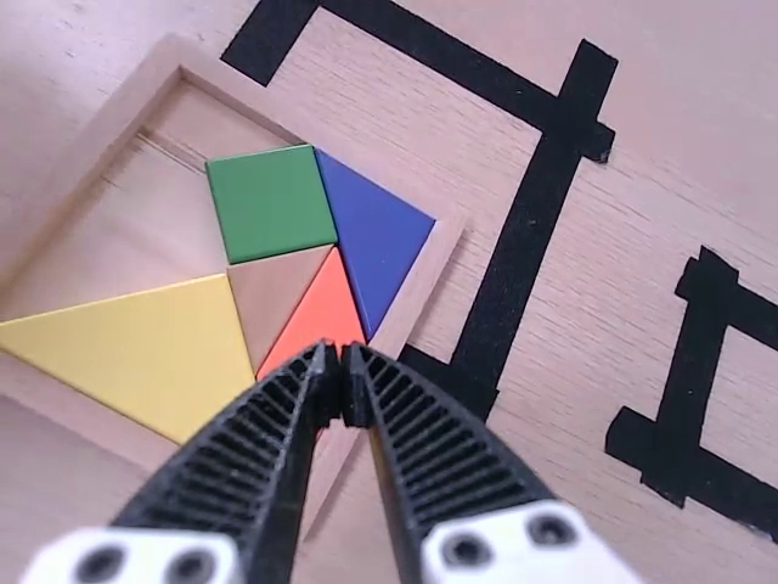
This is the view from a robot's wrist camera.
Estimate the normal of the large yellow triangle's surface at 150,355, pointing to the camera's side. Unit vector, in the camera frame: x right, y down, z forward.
(0.21, -0.21, -0.96)
